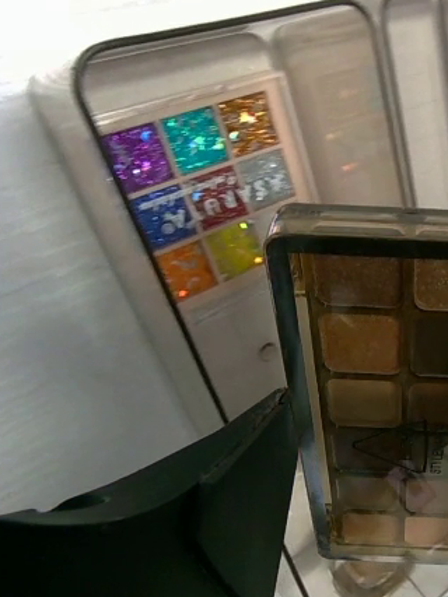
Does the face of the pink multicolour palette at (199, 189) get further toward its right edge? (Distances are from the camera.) Yep.
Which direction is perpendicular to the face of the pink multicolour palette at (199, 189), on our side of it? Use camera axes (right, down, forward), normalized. (0.41, 0.25, -0.88)
